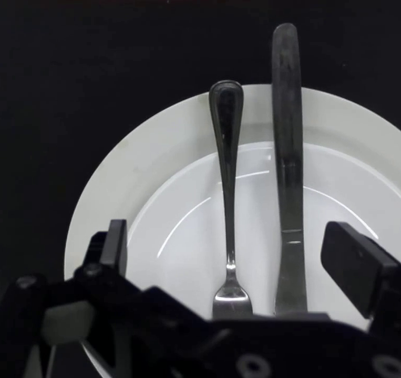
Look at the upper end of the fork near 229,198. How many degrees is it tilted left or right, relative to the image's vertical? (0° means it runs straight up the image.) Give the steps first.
Ends: upper 226,80; lower 232,319
Result: 1° left
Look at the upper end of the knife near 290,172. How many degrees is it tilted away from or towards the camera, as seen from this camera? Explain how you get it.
Ends: upper 285,23; lower 295,317
Axis, lower to upper (right, down, forward): (-0.10, -0.95, -0.29)
Result: 18° towards
